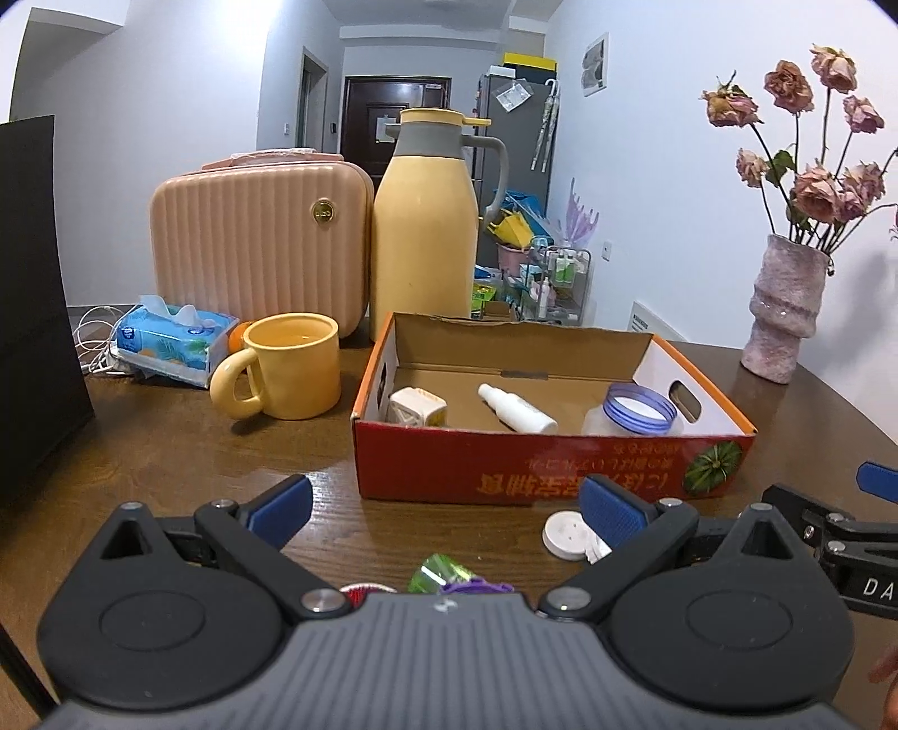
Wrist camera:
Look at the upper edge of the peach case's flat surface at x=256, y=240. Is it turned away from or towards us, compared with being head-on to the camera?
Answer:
towards
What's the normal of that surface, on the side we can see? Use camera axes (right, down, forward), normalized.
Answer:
[0.07, 0.43, -0.90]
